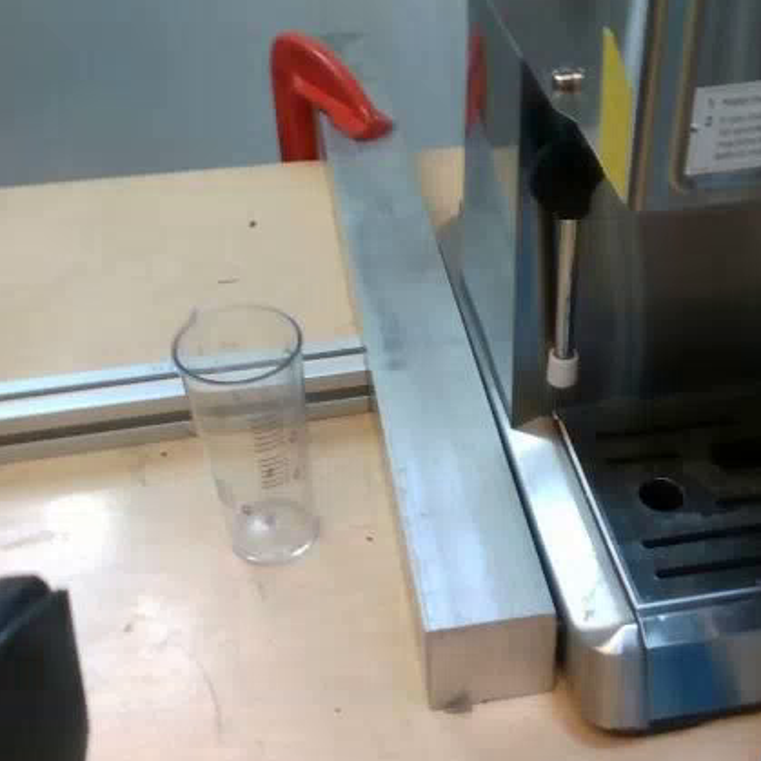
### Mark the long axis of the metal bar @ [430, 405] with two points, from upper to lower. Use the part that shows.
[355, 112] and [505, 700]

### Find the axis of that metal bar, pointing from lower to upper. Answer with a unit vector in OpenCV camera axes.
x=-0.13, y=-0.63, z=0.77

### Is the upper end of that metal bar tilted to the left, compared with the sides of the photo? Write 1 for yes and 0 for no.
1

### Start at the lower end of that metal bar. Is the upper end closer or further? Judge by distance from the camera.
Further

